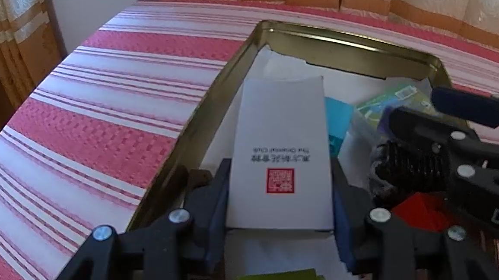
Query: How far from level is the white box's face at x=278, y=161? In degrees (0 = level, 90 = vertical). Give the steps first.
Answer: Normal (right, down, forward): x=-0.12, y=-0.49, z=-0.86
Up: x=-0.01, y=-0.64, z=-0.77
Result: 11 deg
